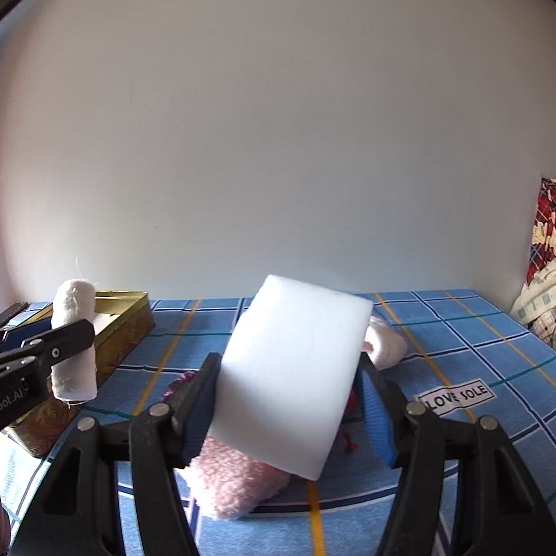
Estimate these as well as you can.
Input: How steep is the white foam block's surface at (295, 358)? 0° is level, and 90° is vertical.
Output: 31 deg
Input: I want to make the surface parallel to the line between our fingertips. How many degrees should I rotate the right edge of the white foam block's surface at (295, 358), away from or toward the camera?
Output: turn it 6 deg away from the camera
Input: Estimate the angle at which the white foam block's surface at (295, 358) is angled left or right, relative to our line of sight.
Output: 4 deg left
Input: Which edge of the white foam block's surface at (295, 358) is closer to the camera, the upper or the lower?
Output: lower
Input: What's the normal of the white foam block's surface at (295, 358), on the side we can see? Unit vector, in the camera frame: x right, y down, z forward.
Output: x=-0.12, y=-0.65, z=-0.75
